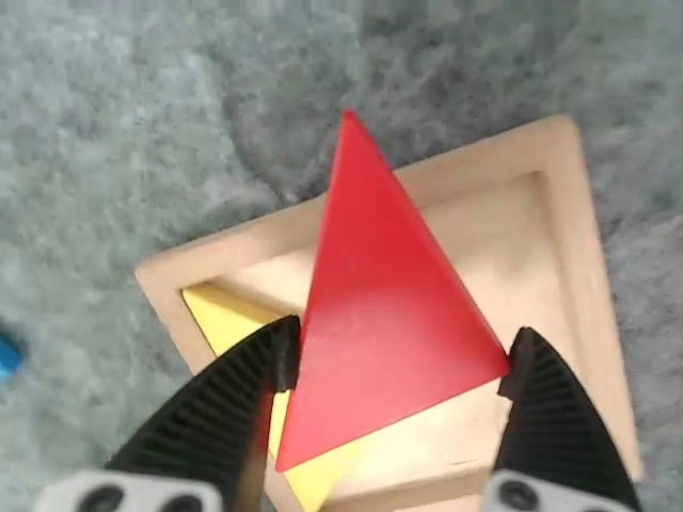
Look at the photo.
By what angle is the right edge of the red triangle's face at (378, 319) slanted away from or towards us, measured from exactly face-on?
towards by 1°
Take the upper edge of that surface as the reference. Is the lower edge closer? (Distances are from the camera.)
no
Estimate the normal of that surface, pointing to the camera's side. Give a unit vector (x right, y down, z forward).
[-0.08, 0.40, -0.91]
